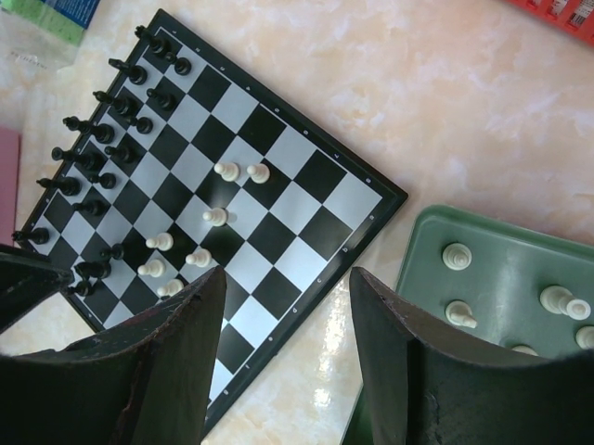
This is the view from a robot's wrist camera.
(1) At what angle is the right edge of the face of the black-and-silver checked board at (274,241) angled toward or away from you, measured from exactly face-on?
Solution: Toward by 20°.
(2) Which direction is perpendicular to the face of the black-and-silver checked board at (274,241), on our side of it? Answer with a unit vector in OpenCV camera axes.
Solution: (-0.29, -0.02, -0.96)
